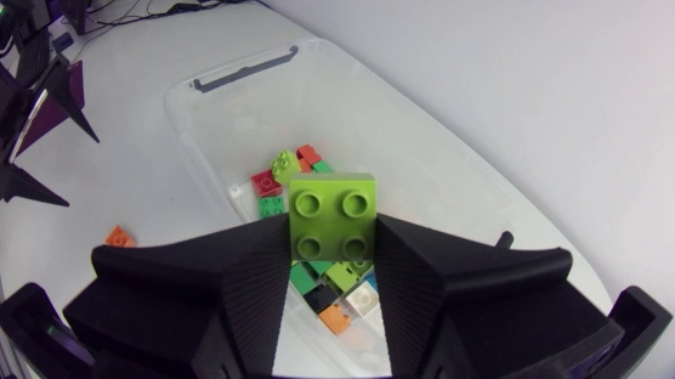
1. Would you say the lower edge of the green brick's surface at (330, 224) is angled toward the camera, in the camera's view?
no
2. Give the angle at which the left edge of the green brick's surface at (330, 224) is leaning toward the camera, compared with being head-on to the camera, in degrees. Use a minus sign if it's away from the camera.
-2
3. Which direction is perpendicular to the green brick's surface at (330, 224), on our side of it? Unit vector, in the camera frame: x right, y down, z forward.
(-0.01, 0.13, -0.99)
